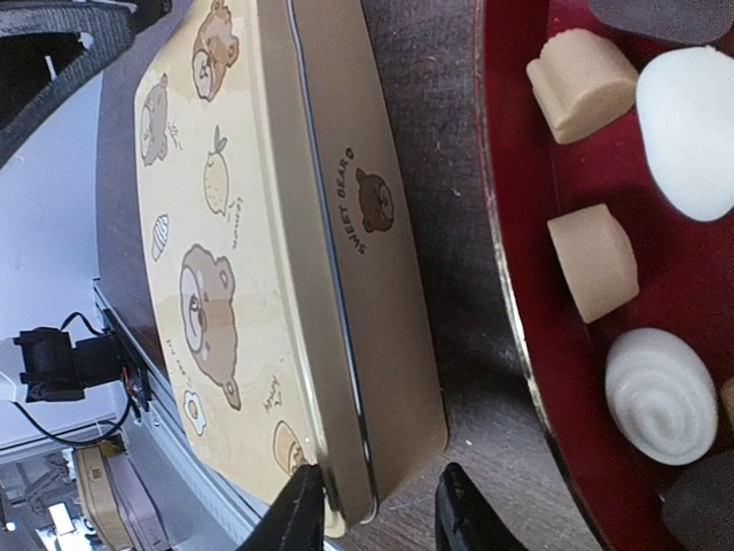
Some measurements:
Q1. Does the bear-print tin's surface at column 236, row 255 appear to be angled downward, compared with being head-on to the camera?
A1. Yep.

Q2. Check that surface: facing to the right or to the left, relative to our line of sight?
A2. Left.

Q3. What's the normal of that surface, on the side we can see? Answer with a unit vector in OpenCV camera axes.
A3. x=-0.66, y=0.14, z=-0.73

